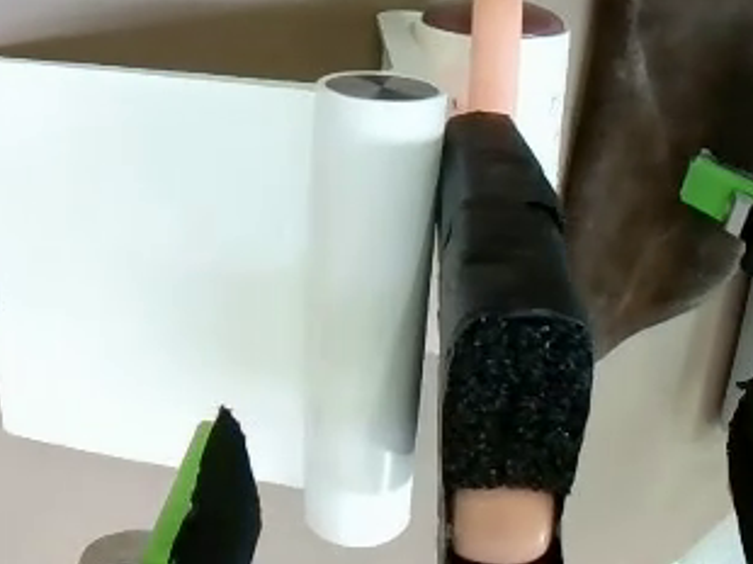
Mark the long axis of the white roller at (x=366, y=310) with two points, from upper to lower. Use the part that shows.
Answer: (x=378, y=74) and (x=356, y=546)
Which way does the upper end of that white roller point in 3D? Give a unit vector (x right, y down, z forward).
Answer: (0.05, -0.90, -0.43)
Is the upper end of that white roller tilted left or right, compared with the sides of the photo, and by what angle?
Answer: 3° right
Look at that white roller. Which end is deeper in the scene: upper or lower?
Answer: the lower end
